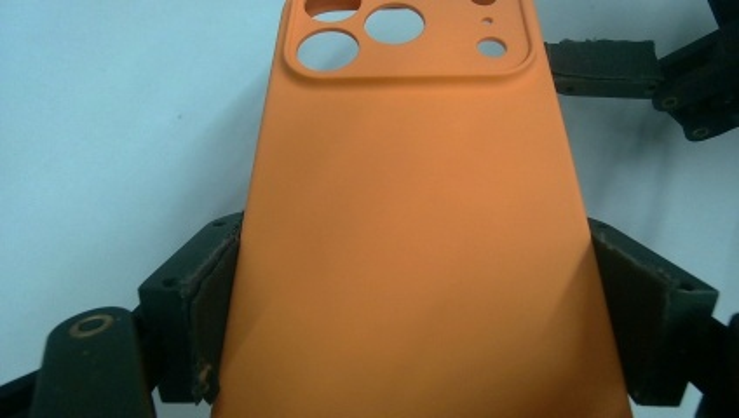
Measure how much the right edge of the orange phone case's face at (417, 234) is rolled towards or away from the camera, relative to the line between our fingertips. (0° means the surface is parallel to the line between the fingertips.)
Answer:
1 deg towards the camera
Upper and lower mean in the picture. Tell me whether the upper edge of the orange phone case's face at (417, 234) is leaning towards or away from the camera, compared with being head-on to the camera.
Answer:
Away from the camera
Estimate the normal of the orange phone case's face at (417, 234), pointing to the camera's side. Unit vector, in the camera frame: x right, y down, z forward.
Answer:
[-0.02, -0.32, -0.95]
